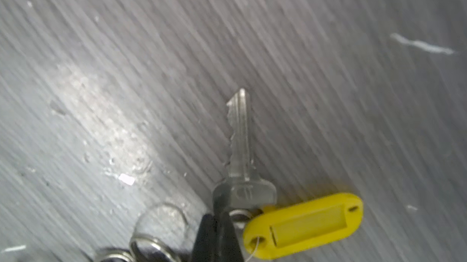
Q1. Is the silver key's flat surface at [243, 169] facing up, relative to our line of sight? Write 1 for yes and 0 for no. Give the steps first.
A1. Normal (right, down, forward): [0.05, 0.38, -0.92]
Result: 0

